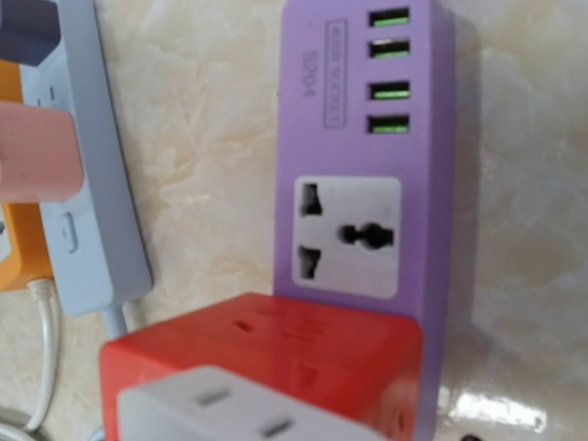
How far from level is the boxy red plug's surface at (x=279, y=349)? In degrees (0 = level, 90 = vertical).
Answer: 87 degrees
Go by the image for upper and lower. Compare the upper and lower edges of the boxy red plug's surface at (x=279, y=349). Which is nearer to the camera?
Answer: lower
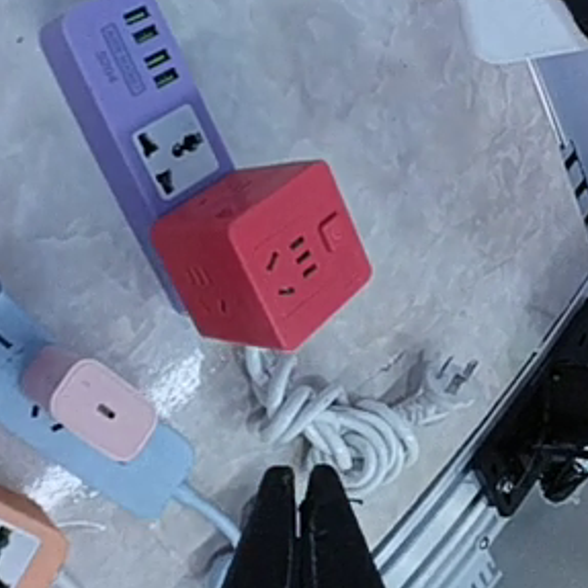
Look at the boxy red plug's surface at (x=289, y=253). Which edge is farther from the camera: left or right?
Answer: right
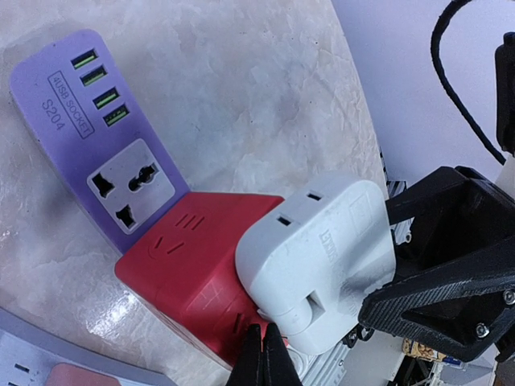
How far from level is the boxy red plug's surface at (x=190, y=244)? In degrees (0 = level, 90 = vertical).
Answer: 88 degrees
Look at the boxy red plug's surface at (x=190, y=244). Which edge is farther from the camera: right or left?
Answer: left
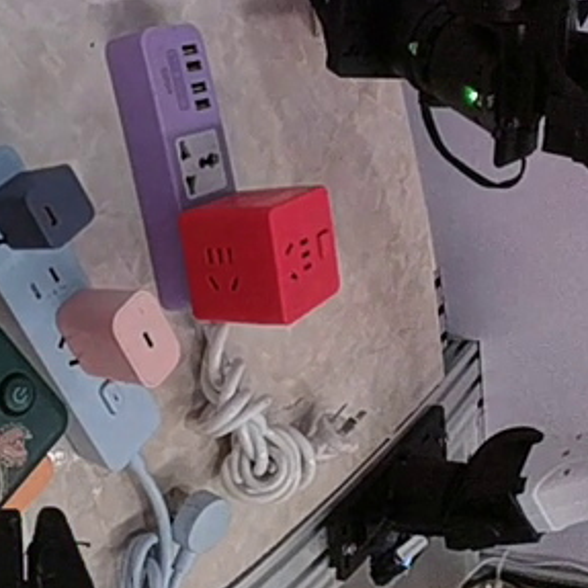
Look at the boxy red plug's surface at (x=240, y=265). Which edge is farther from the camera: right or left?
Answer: left
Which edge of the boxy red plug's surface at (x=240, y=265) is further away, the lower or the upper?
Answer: lower
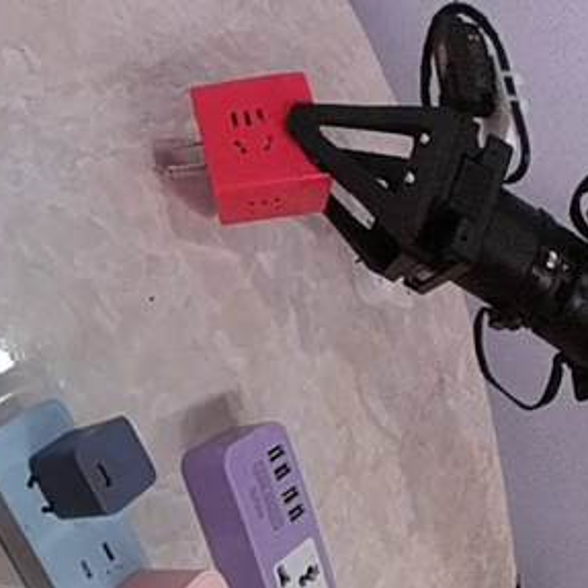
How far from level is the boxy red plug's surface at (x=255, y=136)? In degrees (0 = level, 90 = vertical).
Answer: 48 degrees
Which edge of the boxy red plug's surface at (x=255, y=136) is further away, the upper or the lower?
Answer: upper
